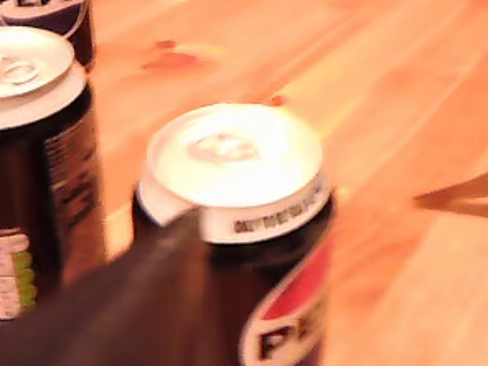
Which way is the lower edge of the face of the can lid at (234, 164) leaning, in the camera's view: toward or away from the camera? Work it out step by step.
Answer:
Normal (right, down, forward): x=0.00, y=-0.80, z=-0.60
Result: toward
